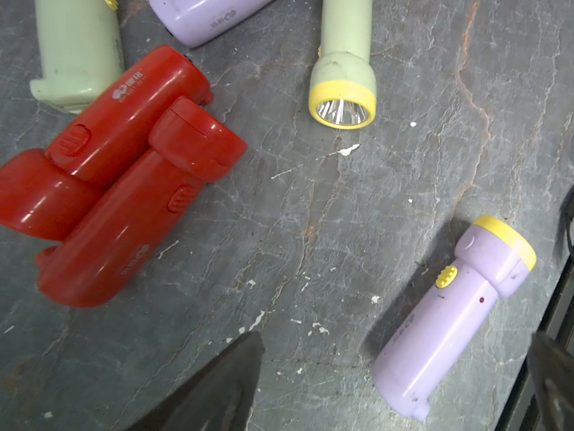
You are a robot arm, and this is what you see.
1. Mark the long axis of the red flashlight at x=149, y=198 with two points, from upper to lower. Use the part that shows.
x=216, y=119 and x=58, y=303
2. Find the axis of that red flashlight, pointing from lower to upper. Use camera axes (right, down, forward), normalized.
[0.60, -0.78, -0.17]
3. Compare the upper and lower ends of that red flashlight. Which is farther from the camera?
lower
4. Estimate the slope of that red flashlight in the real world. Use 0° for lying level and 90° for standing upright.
5 degrees
